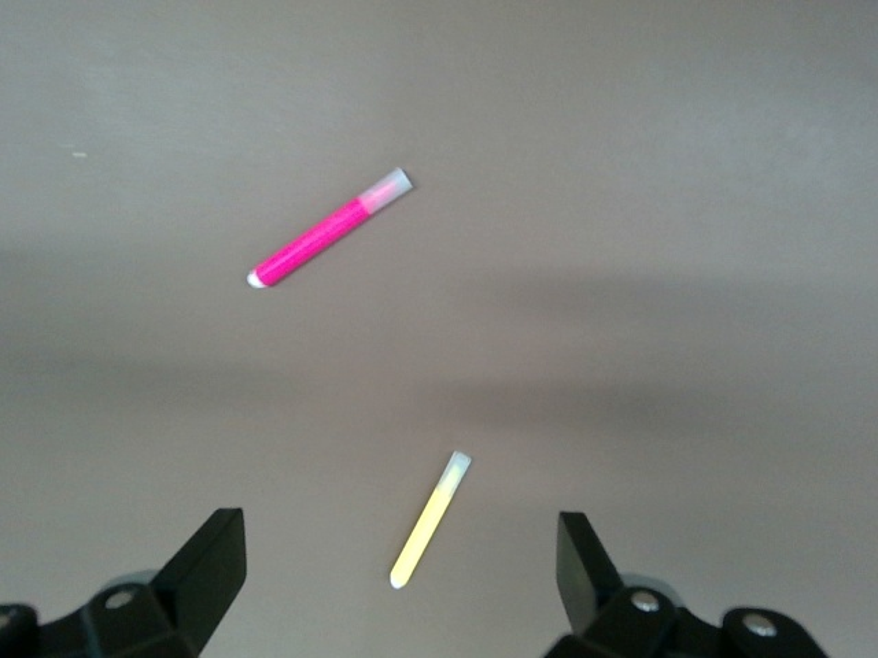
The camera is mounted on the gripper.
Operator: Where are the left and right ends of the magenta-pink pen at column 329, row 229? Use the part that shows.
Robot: column 251, row 286 and column 406, row 174
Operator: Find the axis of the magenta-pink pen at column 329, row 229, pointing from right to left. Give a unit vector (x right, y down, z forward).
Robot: (-0.82, 0.57, 0.08)
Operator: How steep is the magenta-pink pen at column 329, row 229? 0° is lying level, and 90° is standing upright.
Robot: 3°
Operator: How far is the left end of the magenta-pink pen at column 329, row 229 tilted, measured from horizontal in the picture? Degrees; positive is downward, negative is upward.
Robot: 36
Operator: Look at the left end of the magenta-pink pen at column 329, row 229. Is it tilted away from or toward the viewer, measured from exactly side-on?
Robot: away
